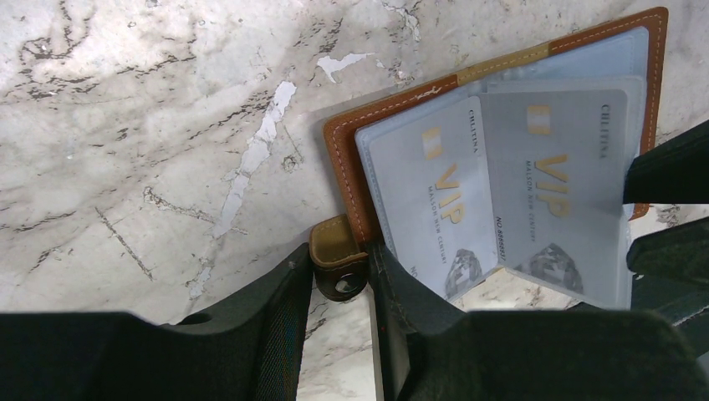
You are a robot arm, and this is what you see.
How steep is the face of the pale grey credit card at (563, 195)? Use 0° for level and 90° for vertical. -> 72°.
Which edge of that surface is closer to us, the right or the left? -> Right.
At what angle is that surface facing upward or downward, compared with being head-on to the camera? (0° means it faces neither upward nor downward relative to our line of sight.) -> Down by 26°.
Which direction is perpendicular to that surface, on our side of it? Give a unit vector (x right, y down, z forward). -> x=-0.78, y=0.41, z=-0.47
